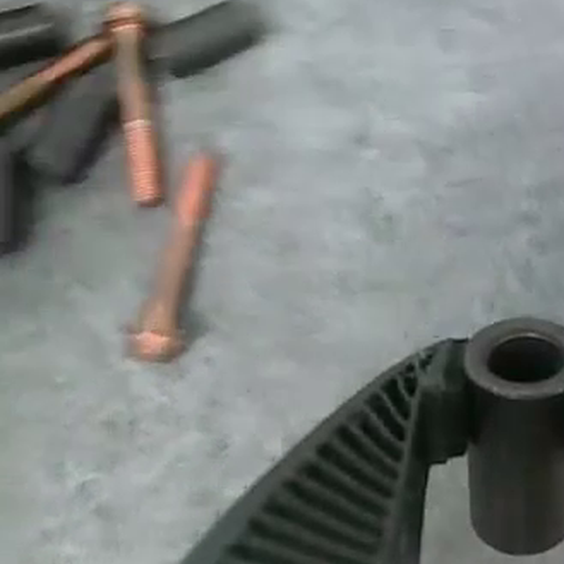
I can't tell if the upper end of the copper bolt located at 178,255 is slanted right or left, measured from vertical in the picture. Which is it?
Right.
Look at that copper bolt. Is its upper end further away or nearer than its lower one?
Further away.
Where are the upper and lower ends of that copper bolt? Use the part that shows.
208,152 and 148,361
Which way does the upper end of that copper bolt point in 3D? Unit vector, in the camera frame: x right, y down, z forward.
x=0.19, y=-0.94, z=0.28
